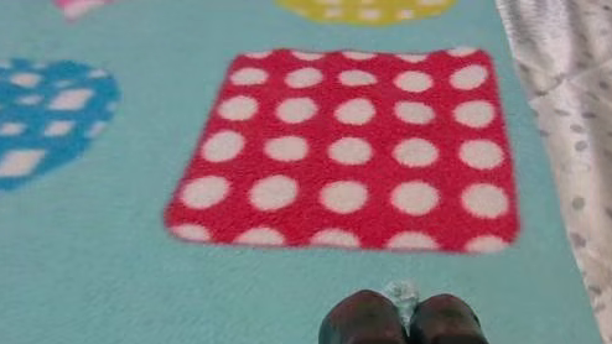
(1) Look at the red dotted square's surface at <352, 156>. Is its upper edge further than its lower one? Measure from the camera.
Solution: Yes
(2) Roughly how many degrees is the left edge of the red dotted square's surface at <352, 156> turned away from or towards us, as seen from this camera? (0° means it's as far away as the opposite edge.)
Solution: 1° away
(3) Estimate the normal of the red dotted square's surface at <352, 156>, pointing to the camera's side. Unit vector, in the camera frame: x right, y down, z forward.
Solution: [-0.07, -0.78, -0.62]
